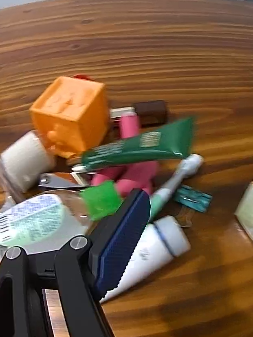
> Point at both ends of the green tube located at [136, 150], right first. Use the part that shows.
[198, 136] and [74, 163]
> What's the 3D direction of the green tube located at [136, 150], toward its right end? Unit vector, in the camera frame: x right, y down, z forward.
x=0.71, y=-0.12, z=-0.69
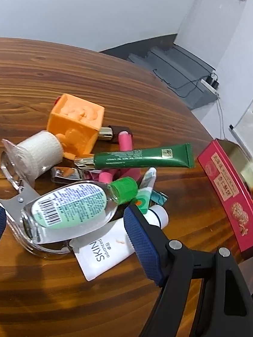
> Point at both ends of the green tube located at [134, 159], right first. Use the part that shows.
[194, 154] and [74, 164]
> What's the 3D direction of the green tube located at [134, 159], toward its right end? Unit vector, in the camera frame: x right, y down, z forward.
x=0.98, y=-0.06, z=-0.16
